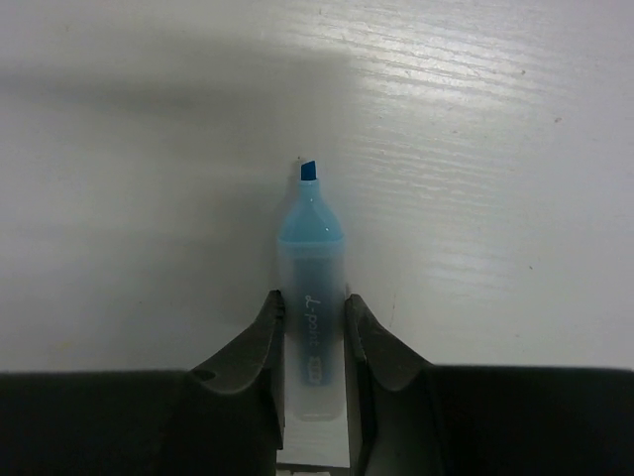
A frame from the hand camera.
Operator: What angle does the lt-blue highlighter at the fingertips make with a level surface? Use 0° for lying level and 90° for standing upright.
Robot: 6 deg
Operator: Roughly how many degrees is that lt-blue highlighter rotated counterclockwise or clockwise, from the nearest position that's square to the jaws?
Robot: 1 deg CCW
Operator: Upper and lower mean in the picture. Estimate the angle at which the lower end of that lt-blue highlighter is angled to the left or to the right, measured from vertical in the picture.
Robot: 2 deg right
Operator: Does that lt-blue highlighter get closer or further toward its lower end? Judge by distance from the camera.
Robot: further
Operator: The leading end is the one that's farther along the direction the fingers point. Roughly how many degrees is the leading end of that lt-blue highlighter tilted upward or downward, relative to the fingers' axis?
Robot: 57 deg up
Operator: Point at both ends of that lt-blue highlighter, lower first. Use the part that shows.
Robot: <316, 420> and <309, 161>
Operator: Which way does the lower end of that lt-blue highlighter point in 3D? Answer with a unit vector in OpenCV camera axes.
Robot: [0.02, 0.97, 0.25]
